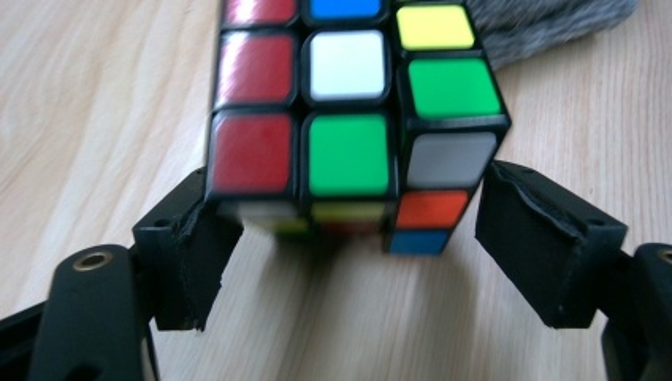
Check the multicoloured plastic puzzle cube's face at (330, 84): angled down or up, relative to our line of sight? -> up
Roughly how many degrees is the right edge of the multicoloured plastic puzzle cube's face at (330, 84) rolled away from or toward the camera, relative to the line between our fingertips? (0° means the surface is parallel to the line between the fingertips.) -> 2° toward
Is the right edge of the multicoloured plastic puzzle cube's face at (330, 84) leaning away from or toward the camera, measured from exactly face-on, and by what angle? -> 4° toward
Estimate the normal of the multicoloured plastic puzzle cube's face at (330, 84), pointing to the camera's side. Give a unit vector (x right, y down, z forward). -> x=-0.04, y=-0.27, z=-0.96
